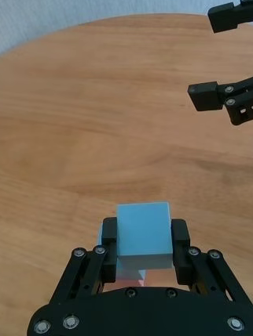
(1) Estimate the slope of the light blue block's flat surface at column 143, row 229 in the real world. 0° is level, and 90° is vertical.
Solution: 4°
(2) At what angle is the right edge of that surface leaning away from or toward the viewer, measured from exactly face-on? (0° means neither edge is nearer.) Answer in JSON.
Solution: {"direction": "toward", "degrees": 3}
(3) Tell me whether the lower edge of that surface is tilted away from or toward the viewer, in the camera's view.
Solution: Toward
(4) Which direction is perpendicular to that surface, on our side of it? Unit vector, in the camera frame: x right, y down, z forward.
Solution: (-0.10, -0.52, -0.85)
